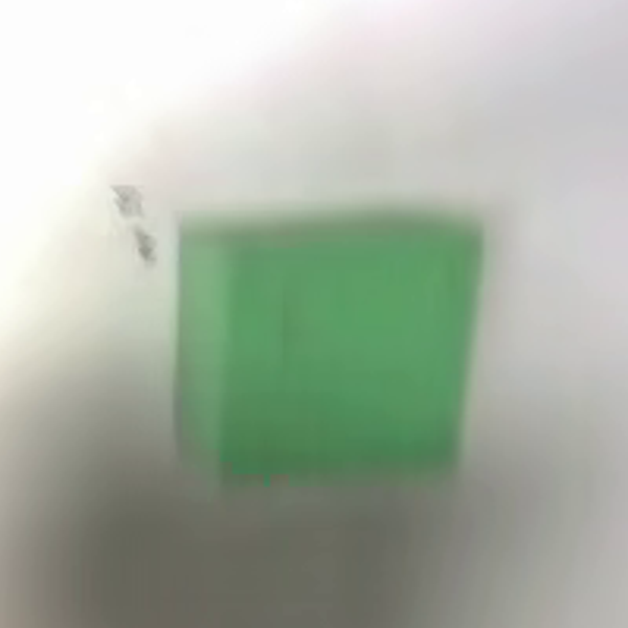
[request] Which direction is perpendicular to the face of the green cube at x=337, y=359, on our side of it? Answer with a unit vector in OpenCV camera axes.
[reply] [0.24, 0.15, -0.96]
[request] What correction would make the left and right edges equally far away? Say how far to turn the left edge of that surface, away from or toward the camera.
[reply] Turn it 15° away from the camera
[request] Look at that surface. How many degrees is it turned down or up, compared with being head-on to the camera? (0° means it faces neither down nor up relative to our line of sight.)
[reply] 11° down
